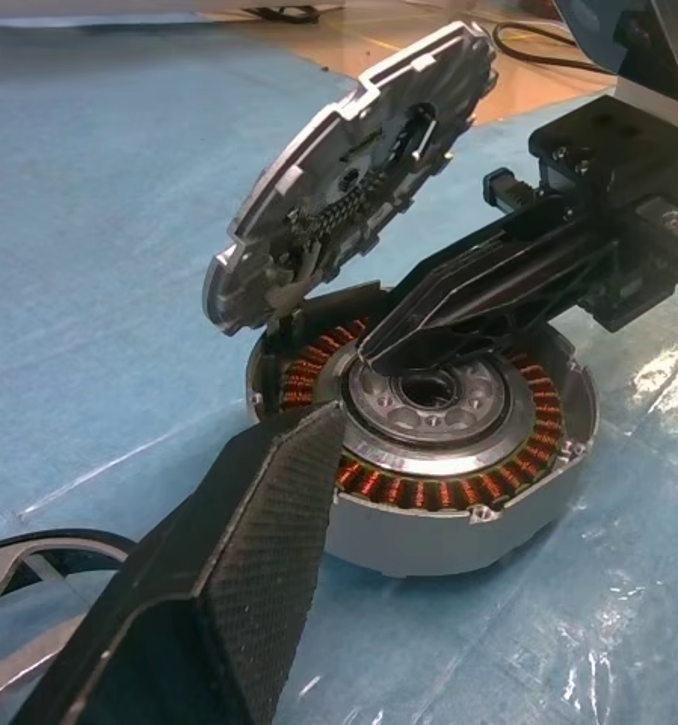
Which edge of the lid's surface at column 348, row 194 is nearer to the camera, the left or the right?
Left
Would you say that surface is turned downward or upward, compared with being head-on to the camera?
Down
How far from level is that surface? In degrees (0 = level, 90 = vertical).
70°
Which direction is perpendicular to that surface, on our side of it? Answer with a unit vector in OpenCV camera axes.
(0.68, 0.68, -0.27)
